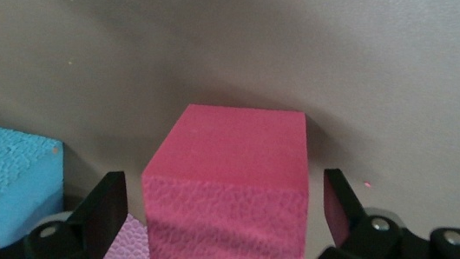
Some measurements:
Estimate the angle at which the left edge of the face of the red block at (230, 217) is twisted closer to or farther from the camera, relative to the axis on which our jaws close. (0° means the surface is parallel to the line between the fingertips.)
farther by 8 degrees
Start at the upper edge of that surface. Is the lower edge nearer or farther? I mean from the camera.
farther
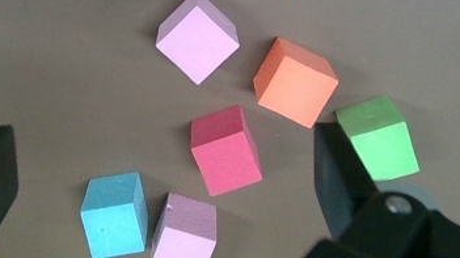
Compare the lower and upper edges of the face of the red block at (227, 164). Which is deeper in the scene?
lower
